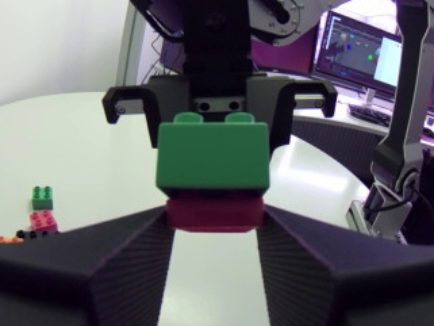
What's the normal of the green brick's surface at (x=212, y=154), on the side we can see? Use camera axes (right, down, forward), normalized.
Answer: (-0.03, -0.13, -0.99)
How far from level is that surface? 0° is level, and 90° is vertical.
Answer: 57°
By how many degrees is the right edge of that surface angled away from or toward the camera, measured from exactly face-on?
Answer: 2° toward the camera
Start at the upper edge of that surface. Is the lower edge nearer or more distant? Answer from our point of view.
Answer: Nearer
